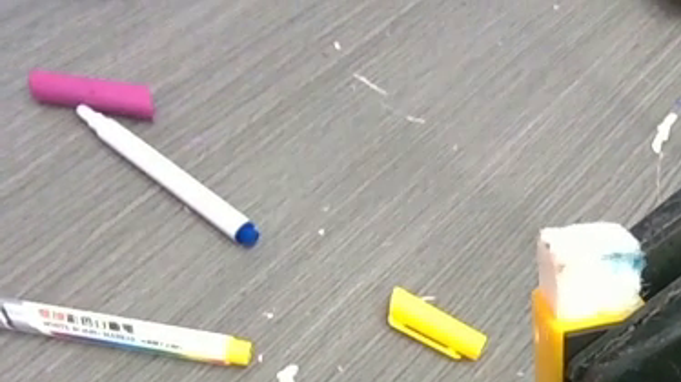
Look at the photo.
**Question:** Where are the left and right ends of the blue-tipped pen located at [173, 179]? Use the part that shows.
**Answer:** [78, 107] and [255, 241]

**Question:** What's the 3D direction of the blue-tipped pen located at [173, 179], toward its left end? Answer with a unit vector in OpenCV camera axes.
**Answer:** x=-0.74, y=-0.54, z=0.40

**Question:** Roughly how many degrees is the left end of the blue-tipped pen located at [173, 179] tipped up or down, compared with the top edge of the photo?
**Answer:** Up by 37 degrees

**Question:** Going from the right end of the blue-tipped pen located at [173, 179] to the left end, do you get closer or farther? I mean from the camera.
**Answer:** Farther

